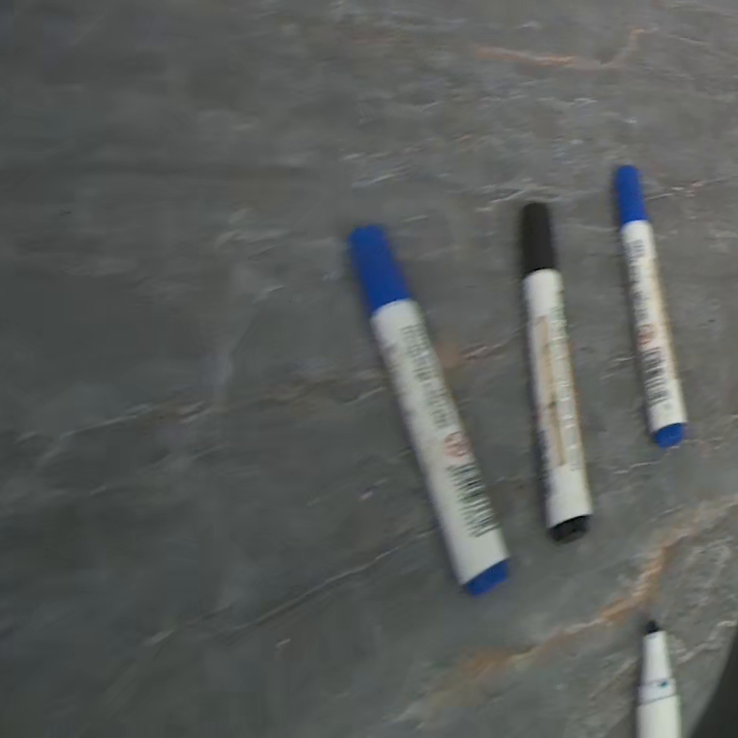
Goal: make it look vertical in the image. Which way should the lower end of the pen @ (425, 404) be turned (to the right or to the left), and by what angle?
Turn it 20° left.
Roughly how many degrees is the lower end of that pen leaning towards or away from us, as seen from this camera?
19° towards.
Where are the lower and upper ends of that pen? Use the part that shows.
(491, 588) and (362, 226)
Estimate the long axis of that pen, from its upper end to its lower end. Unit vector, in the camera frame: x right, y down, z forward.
x=0.32, y=0.87, z=-0.37
